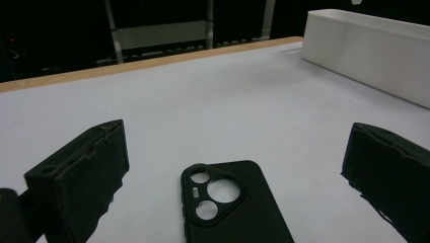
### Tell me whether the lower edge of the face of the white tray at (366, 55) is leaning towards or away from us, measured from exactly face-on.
away from us

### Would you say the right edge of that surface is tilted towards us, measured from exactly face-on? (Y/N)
Y

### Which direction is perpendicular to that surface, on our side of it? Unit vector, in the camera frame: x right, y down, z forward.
x=-0.84, y=0.34, z=-0.43

